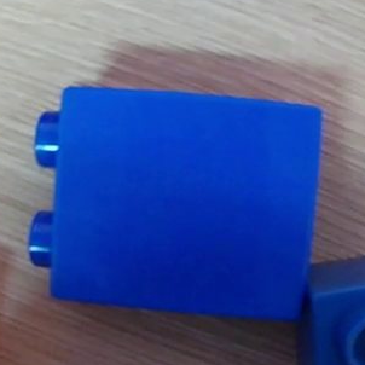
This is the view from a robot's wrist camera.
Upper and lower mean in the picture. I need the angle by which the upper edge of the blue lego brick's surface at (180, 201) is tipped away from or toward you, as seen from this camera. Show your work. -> Normal (right, down, forward): x=-0.02, y=0.03, z=-1.00
Result: Toward by 4°.
